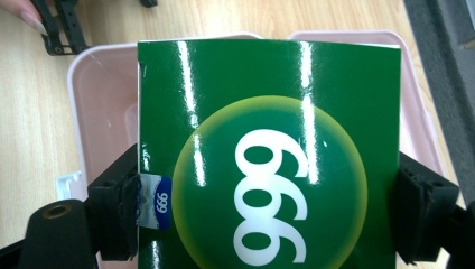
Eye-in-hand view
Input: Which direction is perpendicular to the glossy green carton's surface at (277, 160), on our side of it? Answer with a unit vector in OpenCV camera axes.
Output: [0.02, 0.04, -1.00]
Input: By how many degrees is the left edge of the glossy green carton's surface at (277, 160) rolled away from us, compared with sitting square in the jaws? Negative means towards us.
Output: -1
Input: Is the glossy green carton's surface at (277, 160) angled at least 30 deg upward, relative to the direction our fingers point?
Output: Nope.
